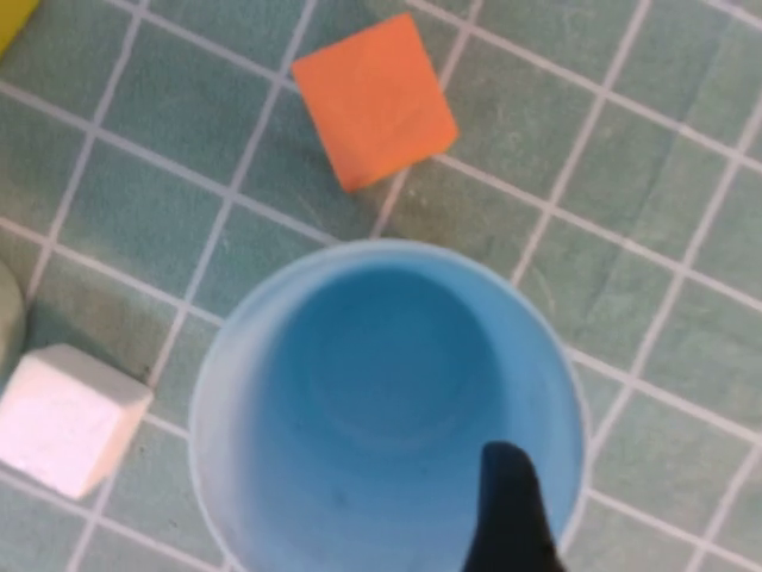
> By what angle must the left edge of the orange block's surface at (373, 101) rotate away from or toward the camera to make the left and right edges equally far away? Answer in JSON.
{"turn": "none", "degrees": 0}
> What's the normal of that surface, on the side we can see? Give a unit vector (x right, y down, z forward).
[0.02, 0.09, -1.00]
